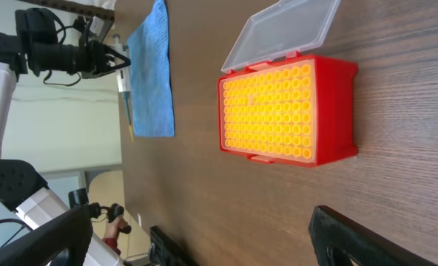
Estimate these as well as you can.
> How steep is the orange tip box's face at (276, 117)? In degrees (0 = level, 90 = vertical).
1 deg
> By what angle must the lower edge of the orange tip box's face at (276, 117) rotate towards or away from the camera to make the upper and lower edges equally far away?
turn it 1 deg towards the camera
